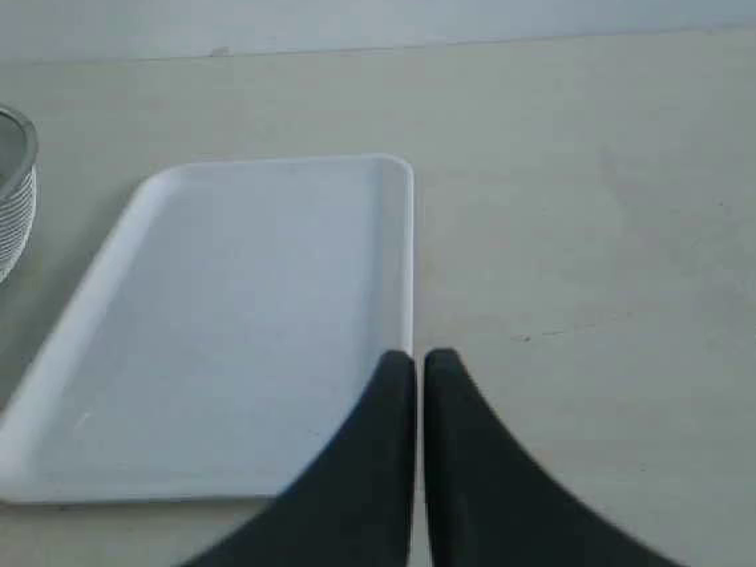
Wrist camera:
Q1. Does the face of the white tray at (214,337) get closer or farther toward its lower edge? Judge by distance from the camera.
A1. closer

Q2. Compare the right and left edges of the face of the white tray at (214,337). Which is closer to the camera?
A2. the right edge

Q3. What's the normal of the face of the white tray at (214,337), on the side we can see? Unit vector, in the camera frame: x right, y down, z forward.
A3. (-0.10, -0.73, -0.67)

